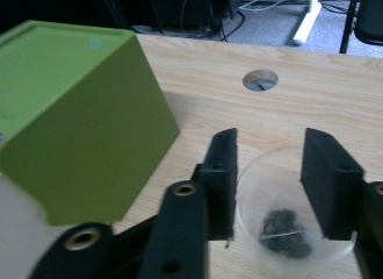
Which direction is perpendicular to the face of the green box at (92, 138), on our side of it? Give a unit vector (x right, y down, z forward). [0.85, 0.20, -0.49]
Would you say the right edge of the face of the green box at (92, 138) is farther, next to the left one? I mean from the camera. yes
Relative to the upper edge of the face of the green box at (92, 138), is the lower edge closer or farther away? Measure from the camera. farther away
